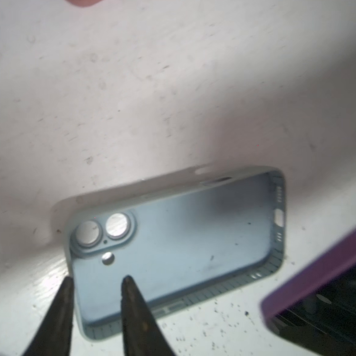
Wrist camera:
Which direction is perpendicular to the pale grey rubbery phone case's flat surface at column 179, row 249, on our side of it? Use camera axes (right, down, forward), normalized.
x=0.56, y=0.18, z=-0.81
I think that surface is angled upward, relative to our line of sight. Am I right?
nope
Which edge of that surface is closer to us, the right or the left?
left
